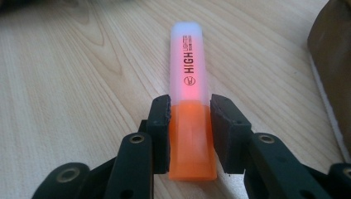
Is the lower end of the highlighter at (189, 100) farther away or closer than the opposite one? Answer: Closer.
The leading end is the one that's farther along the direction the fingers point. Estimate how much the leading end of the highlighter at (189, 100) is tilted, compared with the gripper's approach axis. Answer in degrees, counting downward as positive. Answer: -42
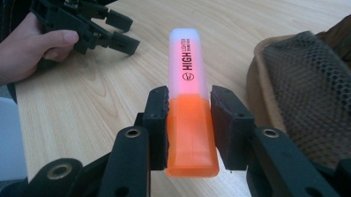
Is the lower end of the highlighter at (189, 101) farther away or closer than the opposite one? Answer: Closer.
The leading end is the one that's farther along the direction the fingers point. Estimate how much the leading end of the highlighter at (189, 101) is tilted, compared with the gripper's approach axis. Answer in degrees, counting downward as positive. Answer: -34
